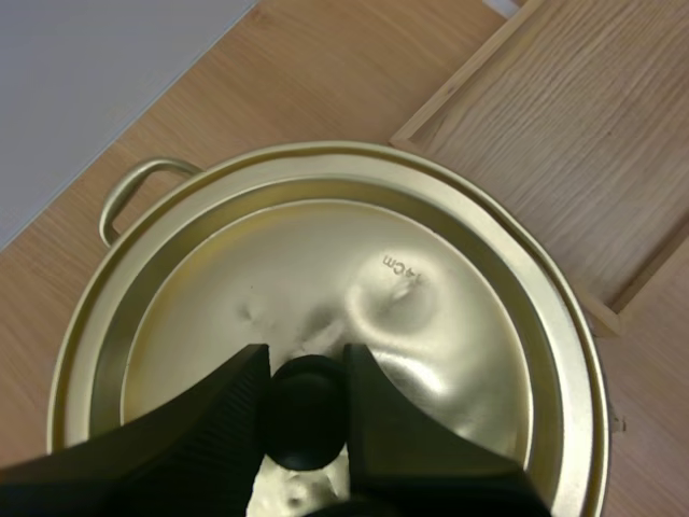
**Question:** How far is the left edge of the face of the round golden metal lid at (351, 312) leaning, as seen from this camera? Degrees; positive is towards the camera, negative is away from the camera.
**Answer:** -5

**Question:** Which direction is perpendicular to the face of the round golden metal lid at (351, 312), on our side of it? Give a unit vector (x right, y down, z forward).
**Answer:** [-0.11, -0.10, -0.99]

